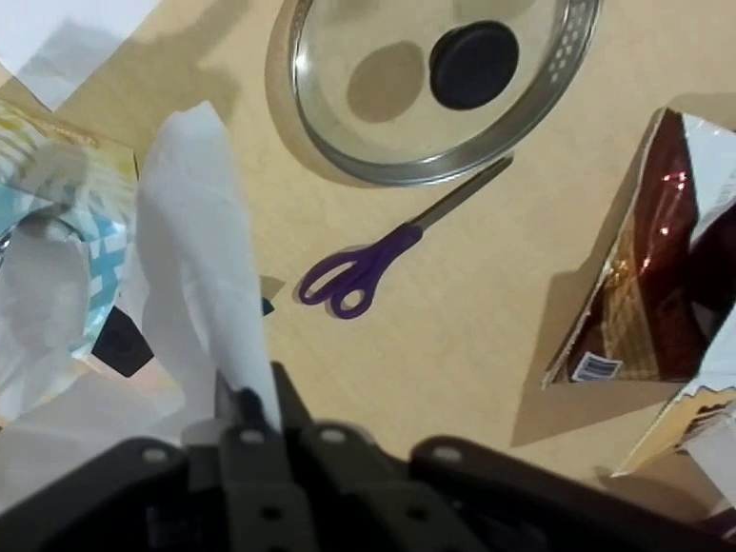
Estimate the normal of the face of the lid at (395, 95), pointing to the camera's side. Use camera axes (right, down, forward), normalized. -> x=0.32, y=0.55, z=-0.77
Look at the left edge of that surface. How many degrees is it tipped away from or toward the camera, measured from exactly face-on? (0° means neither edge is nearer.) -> toward by 22°
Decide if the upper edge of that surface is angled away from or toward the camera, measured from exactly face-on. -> toward
